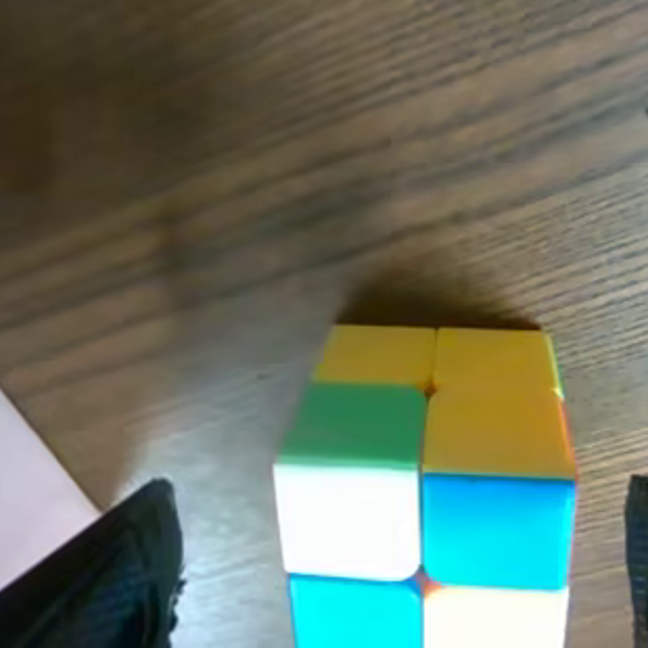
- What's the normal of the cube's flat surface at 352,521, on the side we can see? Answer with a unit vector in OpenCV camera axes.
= x=-0.20, y=0.39, z=-0.90
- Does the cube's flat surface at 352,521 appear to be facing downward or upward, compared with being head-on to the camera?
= Down.
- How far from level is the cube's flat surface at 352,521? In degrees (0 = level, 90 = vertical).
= 3 degrees.
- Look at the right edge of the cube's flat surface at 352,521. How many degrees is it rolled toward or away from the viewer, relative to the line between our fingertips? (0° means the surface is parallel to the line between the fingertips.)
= 7 degrees toward.
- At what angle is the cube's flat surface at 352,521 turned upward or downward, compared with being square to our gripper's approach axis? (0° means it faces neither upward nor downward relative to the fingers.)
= 6 degrees up.
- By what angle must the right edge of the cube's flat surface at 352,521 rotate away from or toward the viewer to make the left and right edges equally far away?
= Turn it 12 degrees away from the viewer.
